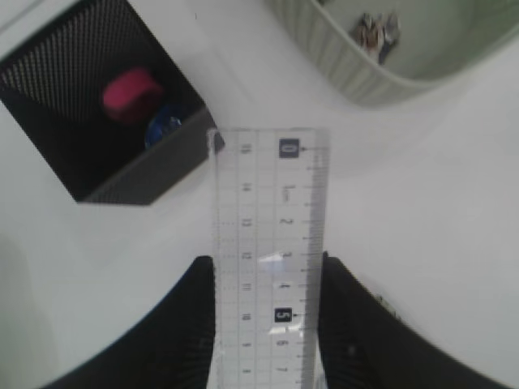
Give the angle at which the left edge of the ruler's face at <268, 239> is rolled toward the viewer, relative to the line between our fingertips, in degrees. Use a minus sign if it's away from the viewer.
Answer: 5
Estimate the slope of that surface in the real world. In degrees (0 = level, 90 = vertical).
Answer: 20 degrees.
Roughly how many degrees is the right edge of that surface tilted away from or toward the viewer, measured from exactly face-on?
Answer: Away from the viewer by 6 degrees.
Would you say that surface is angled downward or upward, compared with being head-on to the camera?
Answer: Downward.
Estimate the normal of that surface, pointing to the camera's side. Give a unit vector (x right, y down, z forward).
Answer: (0.08, 0.32, -0.94)
